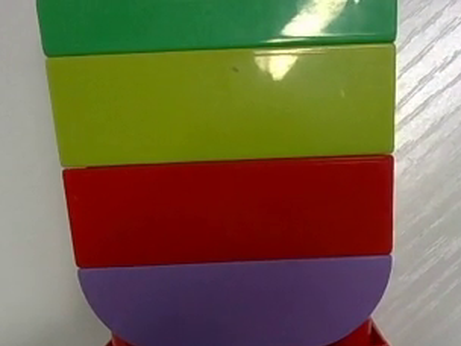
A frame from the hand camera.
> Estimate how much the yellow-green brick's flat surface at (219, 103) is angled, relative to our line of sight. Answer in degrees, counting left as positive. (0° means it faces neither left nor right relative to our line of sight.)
6
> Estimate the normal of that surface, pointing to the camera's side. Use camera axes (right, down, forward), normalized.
(-0.09, 0.04, -1.00)
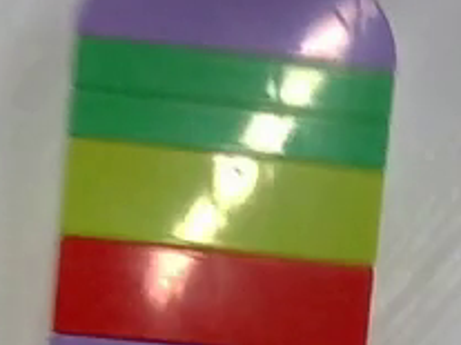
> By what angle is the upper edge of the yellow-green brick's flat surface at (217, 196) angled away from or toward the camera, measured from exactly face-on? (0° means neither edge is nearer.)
away by 10 degrees
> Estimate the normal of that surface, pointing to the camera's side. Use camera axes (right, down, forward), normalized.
(0.08, -0.20, -0.98)
